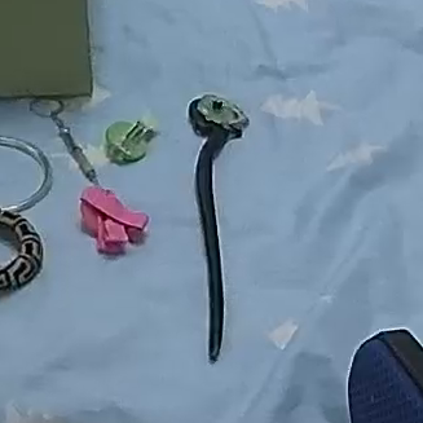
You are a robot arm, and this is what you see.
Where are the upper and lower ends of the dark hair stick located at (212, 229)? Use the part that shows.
(206, 95) and (213, 362)
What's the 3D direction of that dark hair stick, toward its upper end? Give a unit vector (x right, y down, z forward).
(-0.03, -0.72, 0.69)
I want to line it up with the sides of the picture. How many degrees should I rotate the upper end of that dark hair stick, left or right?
Turn it right by 2°
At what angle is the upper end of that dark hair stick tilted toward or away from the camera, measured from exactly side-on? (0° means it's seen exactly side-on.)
Away by 44°
